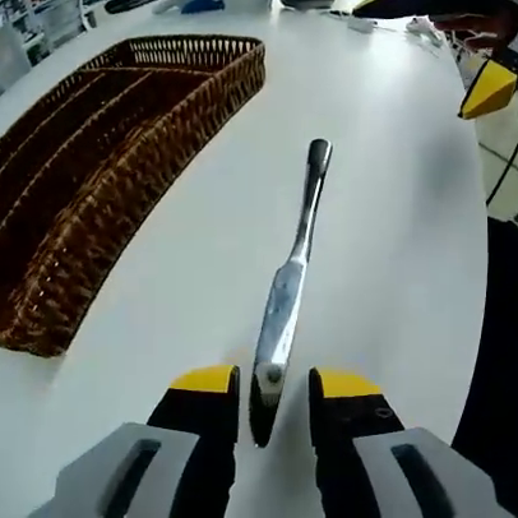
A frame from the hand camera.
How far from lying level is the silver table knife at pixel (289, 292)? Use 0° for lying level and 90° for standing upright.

2°

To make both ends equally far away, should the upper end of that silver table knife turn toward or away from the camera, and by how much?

turn it toward the camera by 29°

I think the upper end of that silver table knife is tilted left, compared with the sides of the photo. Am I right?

no

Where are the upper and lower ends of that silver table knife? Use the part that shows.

(323, 139) and (248, 443)

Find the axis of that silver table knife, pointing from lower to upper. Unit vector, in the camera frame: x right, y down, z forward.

x=0.27, y=-0.86, z=0.43

